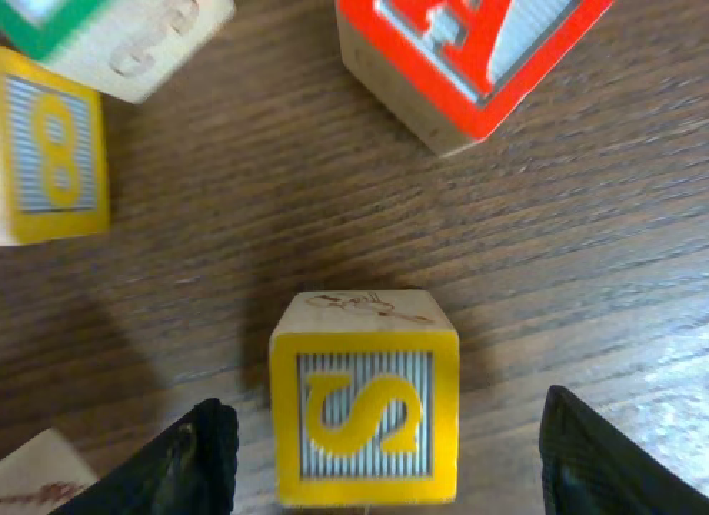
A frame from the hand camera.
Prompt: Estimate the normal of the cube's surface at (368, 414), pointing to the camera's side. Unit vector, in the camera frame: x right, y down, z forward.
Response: x=0.01, y=0.13, z=-0.99

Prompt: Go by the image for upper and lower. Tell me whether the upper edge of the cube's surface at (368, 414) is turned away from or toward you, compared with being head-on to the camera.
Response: toward me

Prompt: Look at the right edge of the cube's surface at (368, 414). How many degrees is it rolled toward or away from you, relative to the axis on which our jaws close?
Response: away from me by 3°

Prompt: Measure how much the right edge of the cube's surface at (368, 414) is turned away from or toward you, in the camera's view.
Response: away from me by 2°

